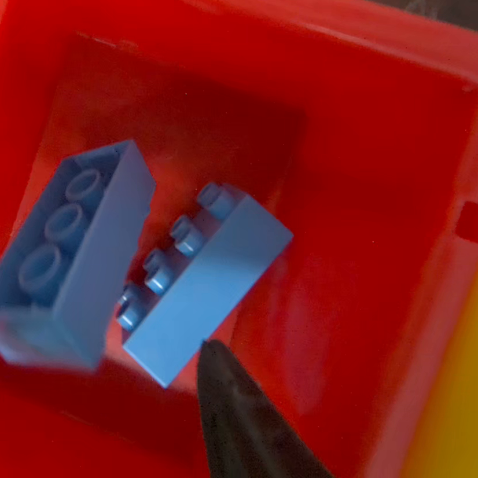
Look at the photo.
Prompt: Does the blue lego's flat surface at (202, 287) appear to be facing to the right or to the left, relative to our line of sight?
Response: right

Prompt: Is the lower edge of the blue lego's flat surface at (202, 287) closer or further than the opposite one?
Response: further

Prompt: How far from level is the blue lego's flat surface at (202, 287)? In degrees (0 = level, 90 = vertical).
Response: 1°

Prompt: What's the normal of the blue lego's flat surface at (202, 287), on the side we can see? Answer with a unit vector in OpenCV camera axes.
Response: x=0.28, y=0.24, z=-0.93

